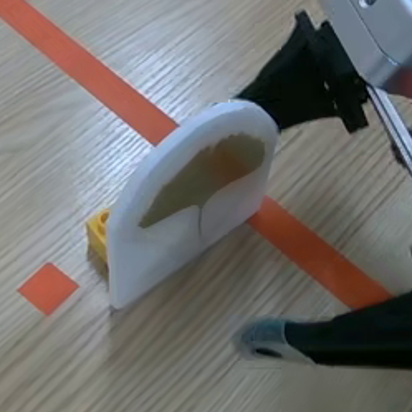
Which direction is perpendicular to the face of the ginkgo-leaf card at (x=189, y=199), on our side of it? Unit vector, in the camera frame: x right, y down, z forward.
x=0.60, y=0.67, z=-0.43

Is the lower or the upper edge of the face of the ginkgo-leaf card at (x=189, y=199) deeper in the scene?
The lower edge.

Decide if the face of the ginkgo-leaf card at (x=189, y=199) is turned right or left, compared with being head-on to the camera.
Right.

